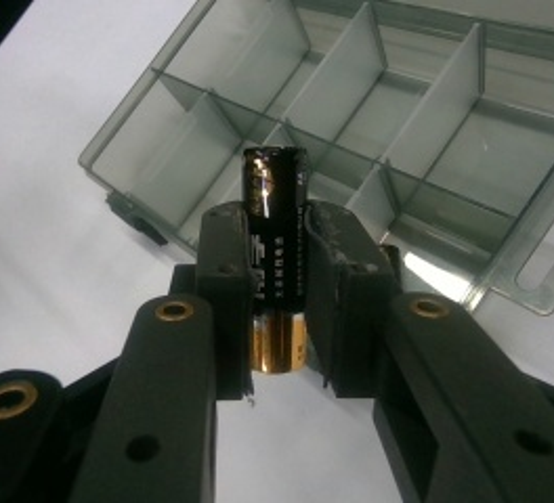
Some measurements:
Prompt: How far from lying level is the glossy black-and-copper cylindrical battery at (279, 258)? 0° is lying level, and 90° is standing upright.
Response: 32°.

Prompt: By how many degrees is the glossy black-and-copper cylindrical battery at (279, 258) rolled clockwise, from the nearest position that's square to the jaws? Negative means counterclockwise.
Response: -3

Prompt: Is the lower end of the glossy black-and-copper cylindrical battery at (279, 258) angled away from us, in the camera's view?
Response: Yep.

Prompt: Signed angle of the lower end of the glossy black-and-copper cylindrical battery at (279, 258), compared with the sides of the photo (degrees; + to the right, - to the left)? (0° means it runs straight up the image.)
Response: 1

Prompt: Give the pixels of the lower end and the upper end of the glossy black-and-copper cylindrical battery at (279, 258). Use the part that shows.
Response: (281, 372) and (276, 146)

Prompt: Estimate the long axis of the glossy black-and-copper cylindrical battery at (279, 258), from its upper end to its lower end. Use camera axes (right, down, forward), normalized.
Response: (0.02, 0.98, 0.20)

